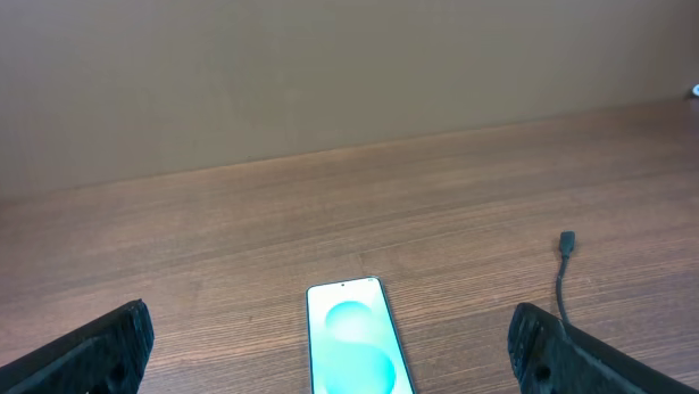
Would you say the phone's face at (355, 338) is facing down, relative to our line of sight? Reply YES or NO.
NO

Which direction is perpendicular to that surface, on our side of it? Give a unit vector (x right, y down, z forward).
x=-0.08, y=-0.85, z=-0.53

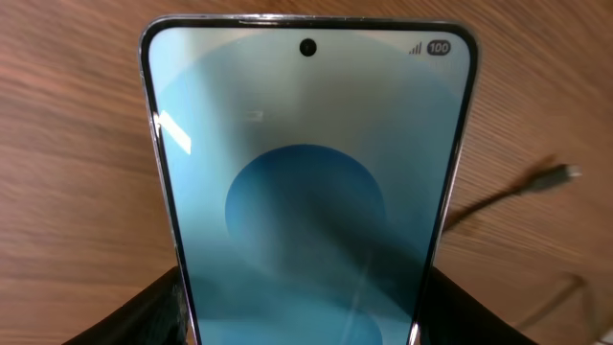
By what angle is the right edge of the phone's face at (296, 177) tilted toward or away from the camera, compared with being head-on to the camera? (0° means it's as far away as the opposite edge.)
2° toward

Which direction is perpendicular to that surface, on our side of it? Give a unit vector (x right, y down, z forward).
x=0.00, y=0.39, z=-0.92

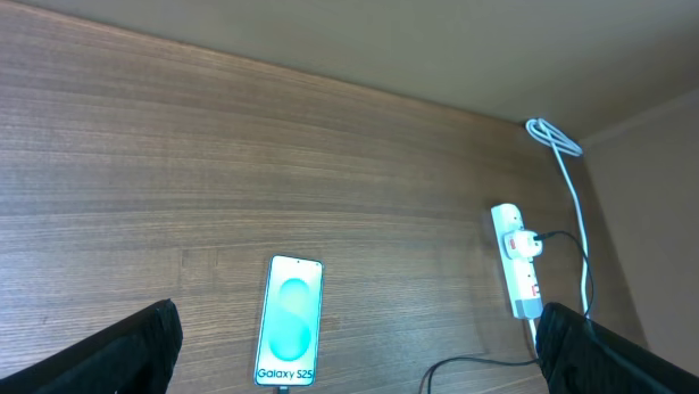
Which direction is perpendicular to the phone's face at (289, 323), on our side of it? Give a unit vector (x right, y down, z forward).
x=0.43, y=-0.34, z=-0.84

